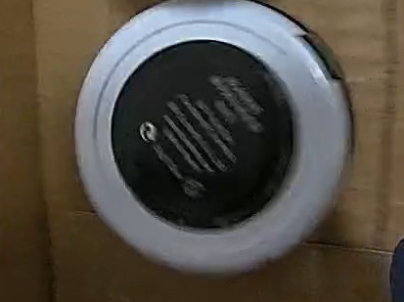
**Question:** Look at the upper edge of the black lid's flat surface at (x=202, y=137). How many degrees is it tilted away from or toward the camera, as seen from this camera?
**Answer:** 8 deg toward.

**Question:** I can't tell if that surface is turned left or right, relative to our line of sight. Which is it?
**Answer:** Left.

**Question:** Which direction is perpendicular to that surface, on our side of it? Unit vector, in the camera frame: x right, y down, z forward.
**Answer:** (-0.35, 0.15, -0.92)

